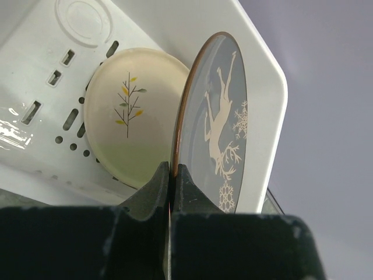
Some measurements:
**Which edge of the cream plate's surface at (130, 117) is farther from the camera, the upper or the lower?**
the upper edge

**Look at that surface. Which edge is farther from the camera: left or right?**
the right edge

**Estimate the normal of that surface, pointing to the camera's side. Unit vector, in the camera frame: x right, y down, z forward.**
[0.61, -0.08, -0.79]

